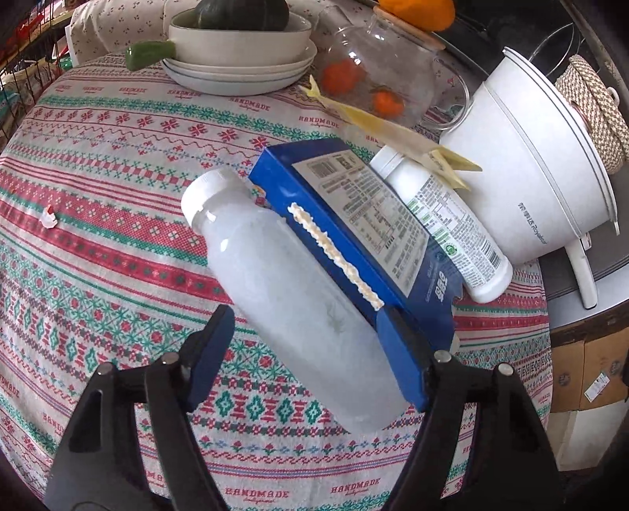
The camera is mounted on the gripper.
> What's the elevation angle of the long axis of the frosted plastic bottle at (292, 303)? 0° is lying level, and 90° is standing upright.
4°
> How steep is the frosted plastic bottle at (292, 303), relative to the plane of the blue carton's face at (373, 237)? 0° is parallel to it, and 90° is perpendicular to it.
5°
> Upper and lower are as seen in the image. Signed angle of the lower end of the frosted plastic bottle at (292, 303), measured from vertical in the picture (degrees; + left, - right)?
-39
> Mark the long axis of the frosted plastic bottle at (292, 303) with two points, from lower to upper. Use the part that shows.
(395, 419) and (199, 176)
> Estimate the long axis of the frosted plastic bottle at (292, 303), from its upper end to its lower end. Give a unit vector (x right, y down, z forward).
x=0.63, y=0.76, z=-0.12
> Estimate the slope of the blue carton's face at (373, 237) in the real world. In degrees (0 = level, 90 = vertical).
19°
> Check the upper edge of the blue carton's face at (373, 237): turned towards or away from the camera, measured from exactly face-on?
Away
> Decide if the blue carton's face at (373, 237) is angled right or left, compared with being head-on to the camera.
Right
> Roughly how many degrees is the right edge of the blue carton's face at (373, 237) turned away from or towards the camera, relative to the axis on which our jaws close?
30° away
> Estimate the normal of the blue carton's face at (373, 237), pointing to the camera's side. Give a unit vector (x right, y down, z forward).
x=0.55, y=-0.45, z=-0.70
